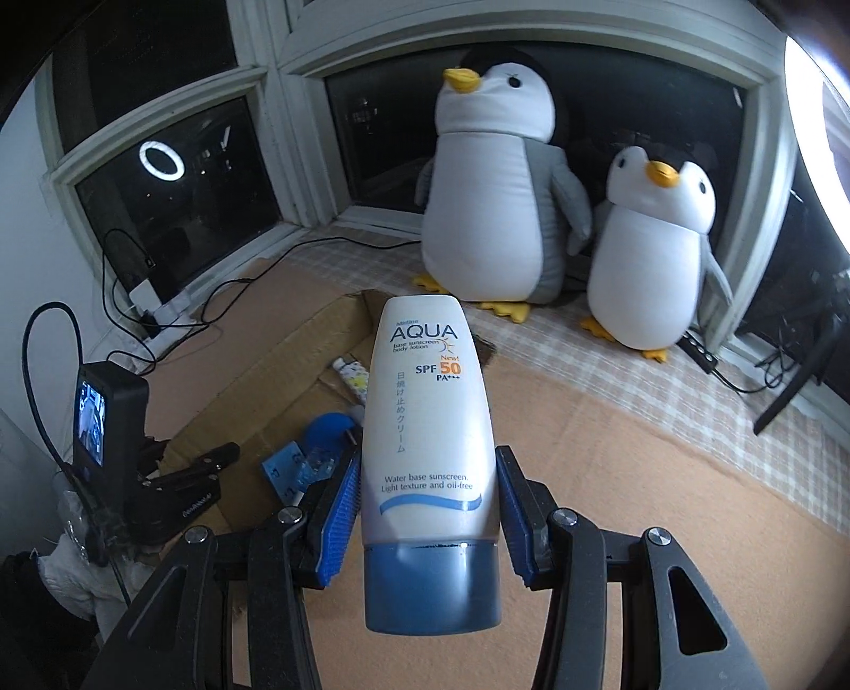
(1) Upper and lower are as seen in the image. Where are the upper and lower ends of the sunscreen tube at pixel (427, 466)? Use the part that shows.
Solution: (420, 295) and (434, 634)
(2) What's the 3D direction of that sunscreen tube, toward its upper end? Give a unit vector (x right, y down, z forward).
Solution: [-0.03, -0.79, 0.61]
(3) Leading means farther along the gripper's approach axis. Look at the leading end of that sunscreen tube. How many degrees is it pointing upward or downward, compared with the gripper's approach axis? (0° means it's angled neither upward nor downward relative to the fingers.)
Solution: Up by 42°
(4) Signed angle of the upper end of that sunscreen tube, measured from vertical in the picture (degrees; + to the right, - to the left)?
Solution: -2
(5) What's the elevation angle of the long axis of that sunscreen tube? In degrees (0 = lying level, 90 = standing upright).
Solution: 8°
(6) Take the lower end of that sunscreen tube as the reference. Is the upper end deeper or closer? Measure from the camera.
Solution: Deeper
